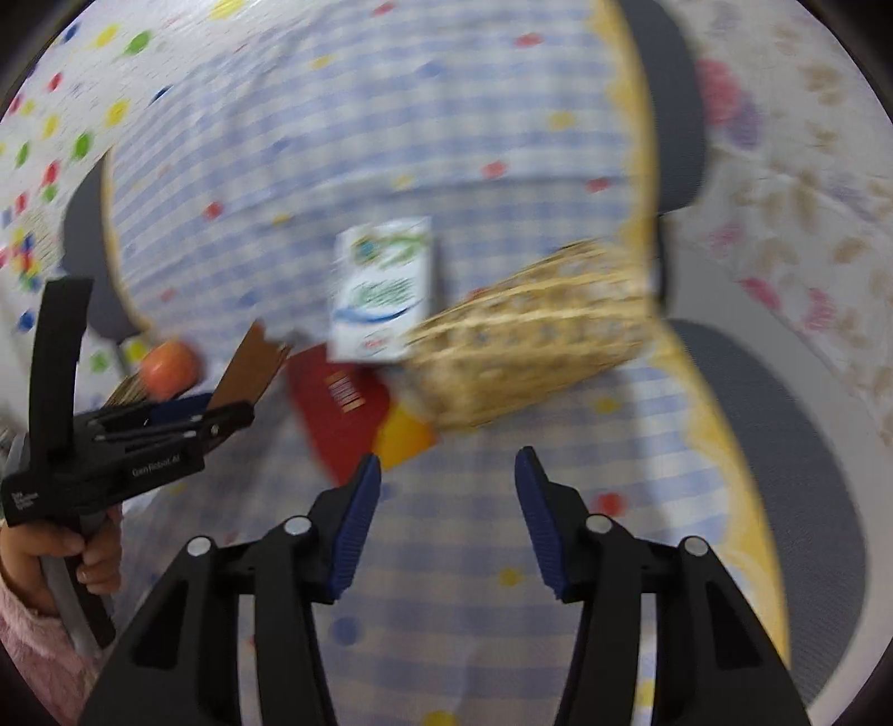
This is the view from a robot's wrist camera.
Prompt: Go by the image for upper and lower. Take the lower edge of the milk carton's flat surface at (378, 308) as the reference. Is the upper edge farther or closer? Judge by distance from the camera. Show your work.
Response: Normal (right, down, forward): (-0.15, -0.16, -0.98)
Result: farther

